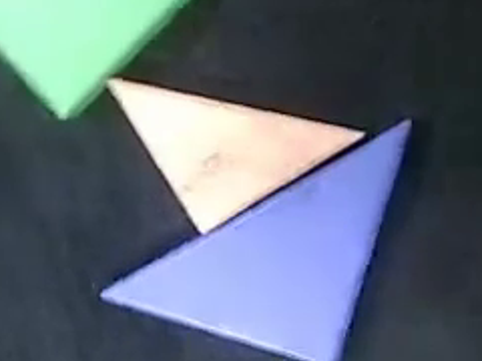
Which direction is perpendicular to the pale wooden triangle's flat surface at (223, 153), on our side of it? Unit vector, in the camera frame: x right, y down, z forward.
(-0.11, 0.12, -0.99)
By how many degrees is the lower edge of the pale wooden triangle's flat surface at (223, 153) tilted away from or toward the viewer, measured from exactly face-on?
5 degrees away from the viewer.
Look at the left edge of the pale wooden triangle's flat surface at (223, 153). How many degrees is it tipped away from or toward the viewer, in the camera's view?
8 degrees away from the viewer.
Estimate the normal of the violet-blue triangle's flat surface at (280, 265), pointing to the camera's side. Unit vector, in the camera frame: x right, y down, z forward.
(-0.14, 0.12, -0.98)
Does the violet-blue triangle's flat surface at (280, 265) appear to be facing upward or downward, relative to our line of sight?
Downward.
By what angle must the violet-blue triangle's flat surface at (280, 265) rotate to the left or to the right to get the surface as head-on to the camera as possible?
Turn it 6 degrees to the right.
